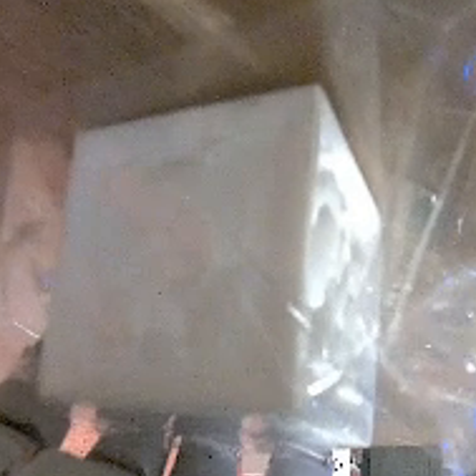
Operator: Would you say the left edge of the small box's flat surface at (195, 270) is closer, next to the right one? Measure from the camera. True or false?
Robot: false
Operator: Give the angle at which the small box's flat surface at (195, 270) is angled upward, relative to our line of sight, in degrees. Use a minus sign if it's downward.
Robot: 17
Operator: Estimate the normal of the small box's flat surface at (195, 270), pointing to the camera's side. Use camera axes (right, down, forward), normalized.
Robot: [-0.42, -0.31, -0.85]
